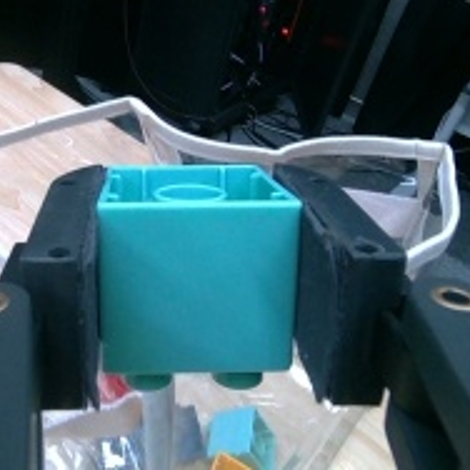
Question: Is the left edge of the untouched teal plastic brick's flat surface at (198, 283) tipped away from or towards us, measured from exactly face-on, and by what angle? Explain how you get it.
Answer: Normal (right, down, forward): [0.16, 0.30, -0.94]
Result: towards by 6 deg

